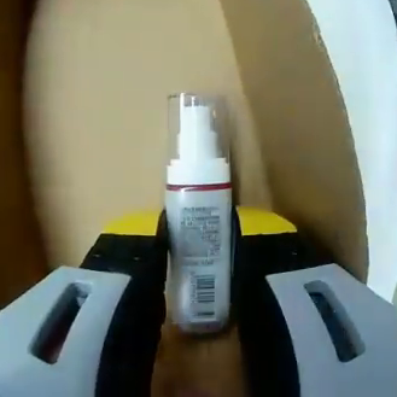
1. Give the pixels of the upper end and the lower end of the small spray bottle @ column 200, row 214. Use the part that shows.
column 195, row 92 and column 204, row 332
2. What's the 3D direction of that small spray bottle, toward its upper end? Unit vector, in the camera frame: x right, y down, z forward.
(-0.04, -0.99, -0.14)
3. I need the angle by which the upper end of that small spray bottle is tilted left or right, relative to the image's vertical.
left by 2°
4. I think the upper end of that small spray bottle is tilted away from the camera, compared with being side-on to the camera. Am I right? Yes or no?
no
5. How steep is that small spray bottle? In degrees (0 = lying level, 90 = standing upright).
1°
